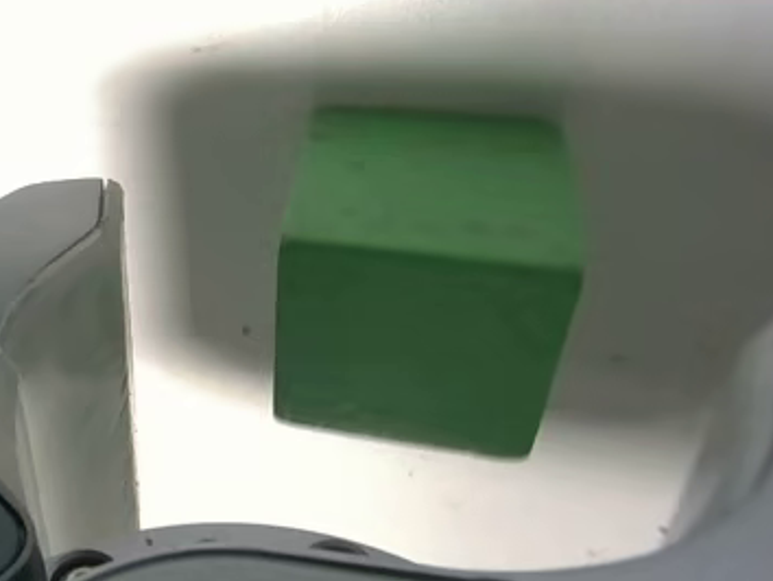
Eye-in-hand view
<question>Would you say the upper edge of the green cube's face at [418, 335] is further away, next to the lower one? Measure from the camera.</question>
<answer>no</answer>
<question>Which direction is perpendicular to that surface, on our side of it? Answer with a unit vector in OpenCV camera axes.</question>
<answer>x=-0.07, y=0.59, z=-0.80</answer>
